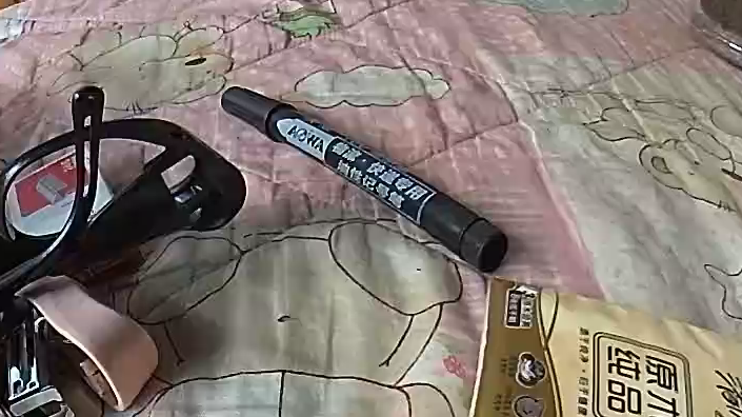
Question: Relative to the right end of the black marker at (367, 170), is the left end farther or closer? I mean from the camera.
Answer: farther

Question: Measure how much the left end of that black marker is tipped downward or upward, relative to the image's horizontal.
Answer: up by 31°

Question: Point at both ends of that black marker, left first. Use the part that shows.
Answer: (221, 93) and (502, 263)

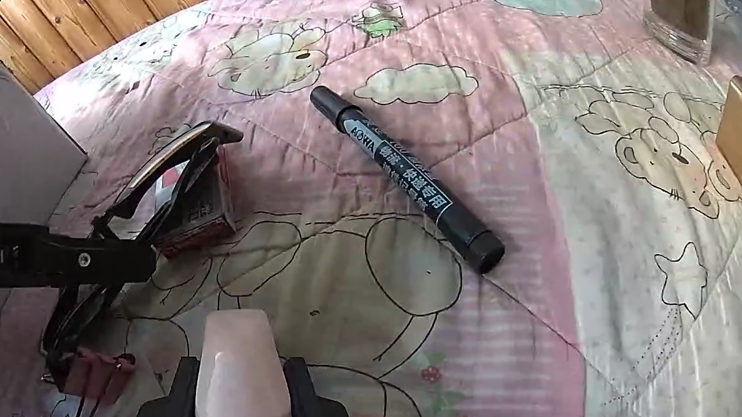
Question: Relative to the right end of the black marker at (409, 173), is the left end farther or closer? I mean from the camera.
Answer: farther

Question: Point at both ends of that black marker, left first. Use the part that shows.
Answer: (312, 89) and (496, 266)

